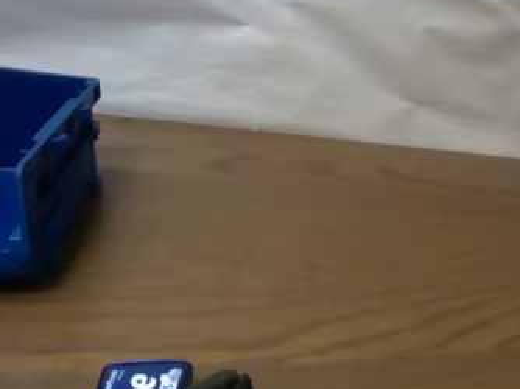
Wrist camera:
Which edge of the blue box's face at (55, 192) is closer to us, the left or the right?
left
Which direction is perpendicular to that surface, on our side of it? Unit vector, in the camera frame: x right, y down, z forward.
[1.00, 0.07, 0.01]
